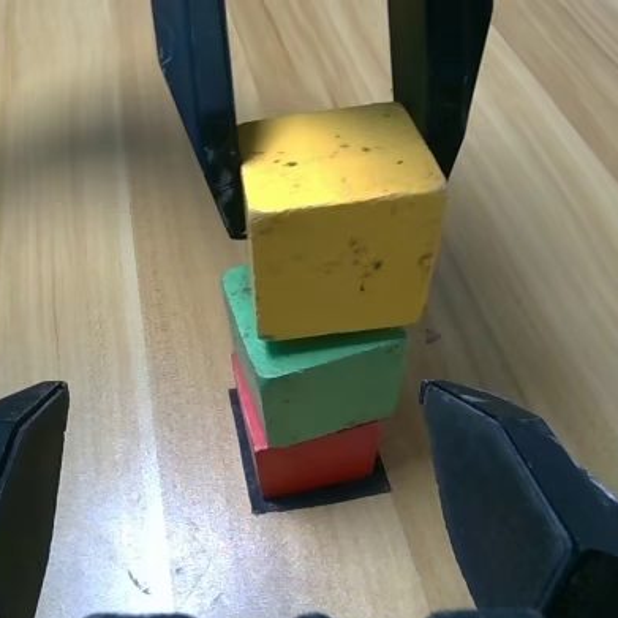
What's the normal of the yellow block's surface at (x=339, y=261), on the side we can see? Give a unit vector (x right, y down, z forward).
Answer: x=0.14, y=0.70, z=-0.70
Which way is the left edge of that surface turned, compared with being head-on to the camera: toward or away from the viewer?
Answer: toward the viewer
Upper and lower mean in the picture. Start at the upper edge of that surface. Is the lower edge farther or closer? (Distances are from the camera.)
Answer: farther
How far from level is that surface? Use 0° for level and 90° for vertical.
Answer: 86°
